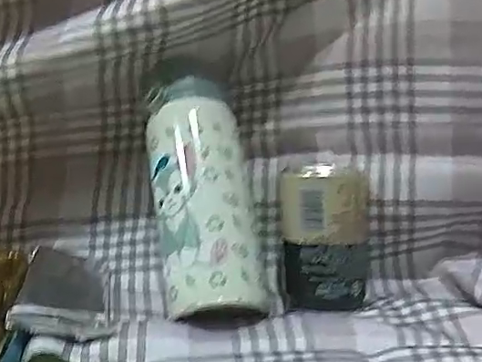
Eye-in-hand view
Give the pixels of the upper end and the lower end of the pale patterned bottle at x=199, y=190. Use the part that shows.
x=180, y=61 and x=214, y=320
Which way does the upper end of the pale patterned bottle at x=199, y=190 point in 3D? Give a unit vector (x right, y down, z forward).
(-0.12, -0.87, 0.47)
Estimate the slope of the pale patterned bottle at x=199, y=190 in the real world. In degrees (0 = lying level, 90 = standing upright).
47 deg
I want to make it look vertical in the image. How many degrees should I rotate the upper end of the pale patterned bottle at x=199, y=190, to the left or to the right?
turn it right by 7 deg
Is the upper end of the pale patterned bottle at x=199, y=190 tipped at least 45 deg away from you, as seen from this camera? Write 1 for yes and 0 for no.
0
